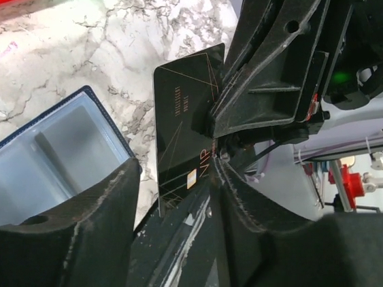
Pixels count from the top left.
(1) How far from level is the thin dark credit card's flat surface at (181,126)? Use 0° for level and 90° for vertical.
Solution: 31 degrees.
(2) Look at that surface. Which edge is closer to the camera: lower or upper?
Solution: Upper.
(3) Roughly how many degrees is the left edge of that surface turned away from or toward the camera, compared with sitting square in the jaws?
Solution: Toward by 51 degrees.
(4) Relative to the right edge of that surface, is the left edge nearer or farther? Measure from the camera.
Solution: Nearer.
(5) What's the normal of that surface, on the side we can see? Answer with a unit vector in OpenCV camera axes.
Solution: (0.78, 0.34, -0.52)
